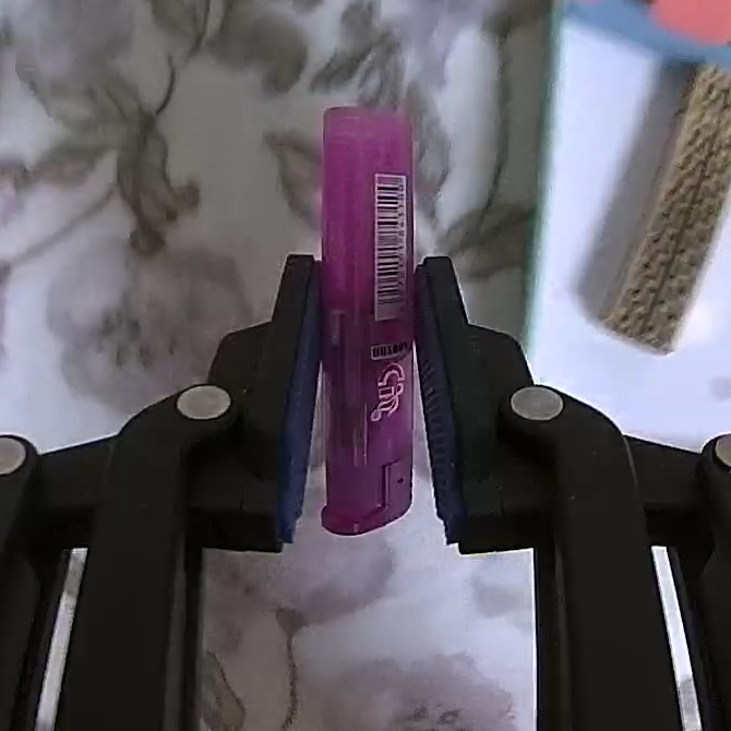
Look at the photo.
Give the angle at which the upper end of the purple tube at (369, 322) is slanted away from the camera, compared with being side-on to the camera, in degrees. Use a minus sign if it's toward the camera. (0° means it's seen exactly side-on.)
-7
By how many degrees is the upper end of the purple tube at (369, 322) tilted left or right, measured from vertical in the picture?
0°
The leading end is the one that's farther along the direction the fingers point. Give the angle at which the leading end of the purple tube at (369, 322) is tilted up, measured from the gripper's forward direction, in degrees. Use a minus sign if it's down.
63
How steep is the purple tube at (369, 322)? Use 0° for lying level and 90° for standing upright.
6°
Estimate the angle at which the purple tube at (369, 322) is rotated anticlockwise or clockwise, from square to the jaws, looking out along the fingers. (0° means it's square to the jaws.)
1° anticlockwise
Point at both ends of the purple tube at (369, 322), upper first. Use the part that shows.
(367, 108) and (371, 534)
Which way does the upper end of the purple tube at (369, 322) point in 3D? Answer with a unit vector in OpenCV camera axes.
(-0.01, -0.98, -0.18)
